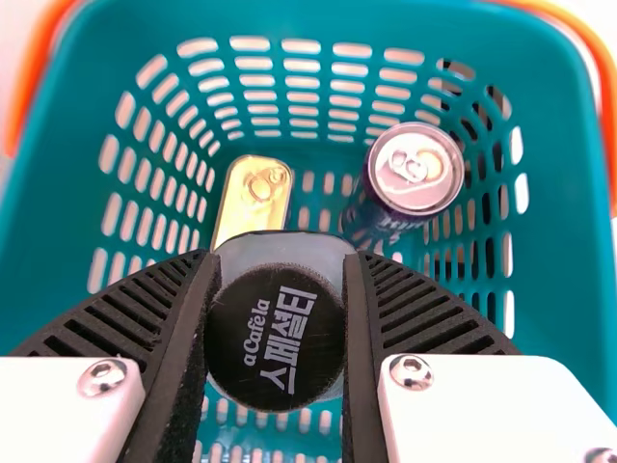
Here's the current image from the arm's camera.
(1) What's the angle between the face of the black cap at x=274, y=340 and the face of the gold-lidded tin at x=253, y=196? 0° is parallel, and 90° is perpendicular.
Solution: 11°
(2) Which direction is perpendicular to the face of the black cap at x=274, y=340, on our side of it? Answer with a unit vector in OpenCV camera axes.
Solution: x=-0.03, y=0.00, z=-1.00
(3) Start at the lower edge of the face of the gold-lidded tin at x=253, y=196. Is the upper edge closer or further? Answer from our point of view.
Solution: further
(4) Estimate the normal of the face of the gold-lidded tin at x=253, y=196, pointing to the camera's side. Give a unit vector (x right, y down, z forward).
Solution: x=-0.02, y=-0.19, z=-0.98
